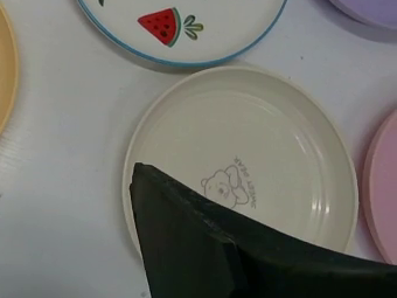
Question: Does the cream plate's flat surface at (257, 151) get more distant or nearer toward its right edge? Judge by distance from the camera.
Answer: More distant.

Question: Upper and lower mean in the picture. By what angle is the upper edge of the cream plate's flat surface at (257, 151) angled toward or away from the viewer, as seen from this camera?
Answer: Away by 4°.

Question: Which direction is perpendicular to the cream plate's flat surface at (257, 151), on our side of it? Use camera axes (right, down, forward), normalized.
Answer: x=0.45, y=-0.06, z=-0.89

